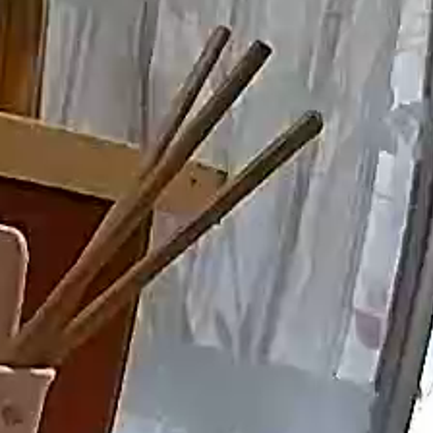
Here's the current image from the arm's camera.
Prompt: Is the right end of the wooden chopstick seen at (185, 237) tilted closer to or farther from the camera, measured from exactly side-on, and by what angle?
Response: 3° closer

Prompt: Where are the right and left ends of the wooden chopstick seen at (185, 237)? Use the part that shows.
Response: (321, 115) and (46, 357)

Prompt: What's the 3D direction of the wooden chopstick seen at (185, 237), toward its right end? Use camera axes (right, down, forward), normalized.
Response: [0.76, -0.64, -0.01]

